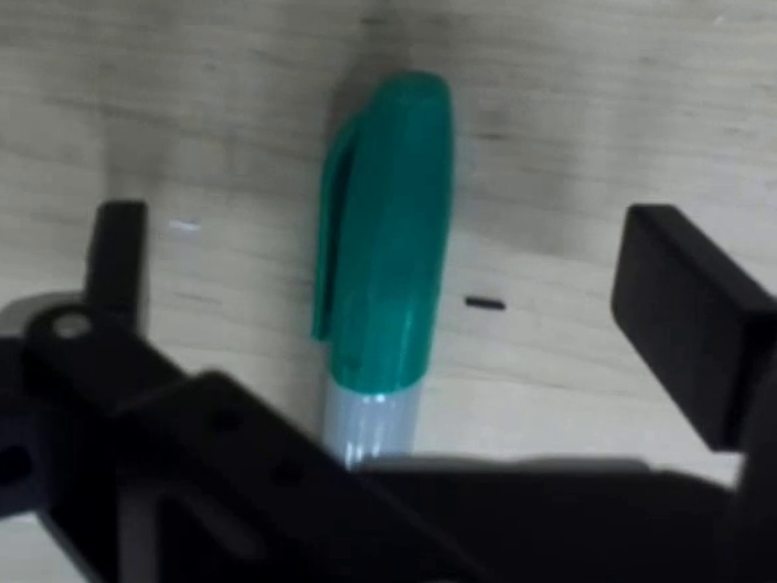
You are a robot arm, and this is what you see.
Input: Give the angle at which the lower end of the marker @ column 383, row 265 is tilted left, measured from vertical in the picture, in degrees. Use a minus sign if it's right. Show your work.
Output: Ends: lower column 361, row 467; upper column 404, row 70
Result: 6
